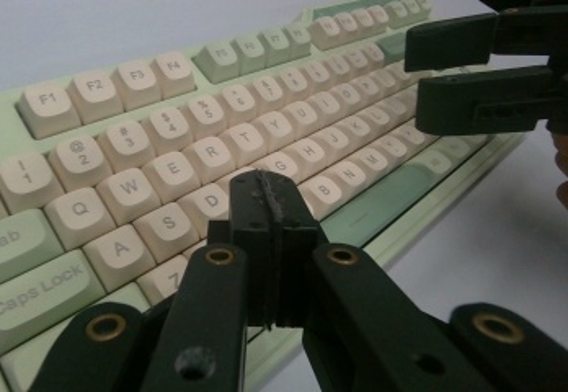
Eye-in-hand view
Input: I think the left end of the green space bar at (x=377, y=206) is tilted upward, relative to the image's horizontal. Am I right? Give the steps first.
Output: Ends: left (x=329, y=240); right (x=429, y=169)
Result: nope
